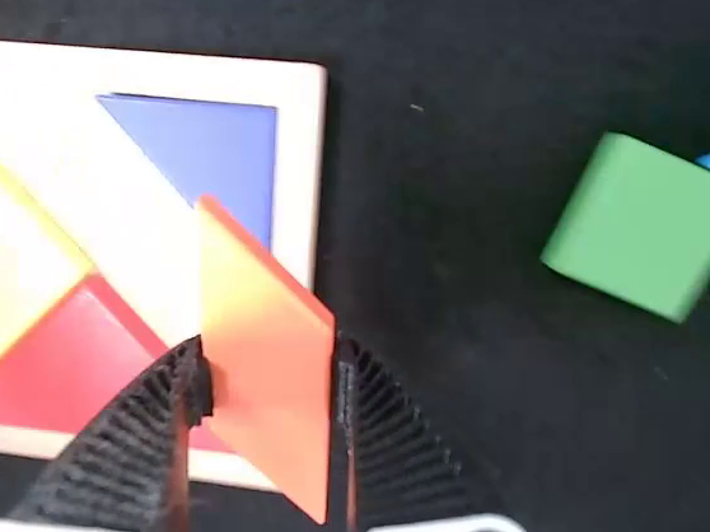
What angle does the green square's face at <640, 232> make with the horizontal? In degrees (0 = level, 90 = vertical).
3 degrees
